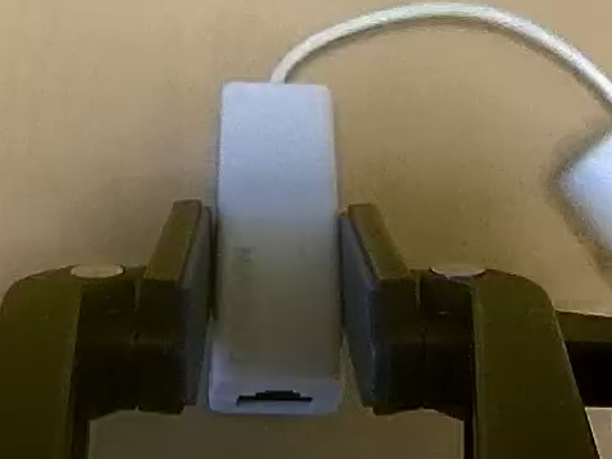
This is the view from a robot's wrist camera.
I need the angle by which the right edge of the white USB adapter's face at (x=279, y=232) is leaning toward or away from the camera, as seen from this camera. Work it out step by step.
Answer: Normal (right, down, forward): (0.08, -0.47, -0.88)
Result: Away from the camera by 4 deg
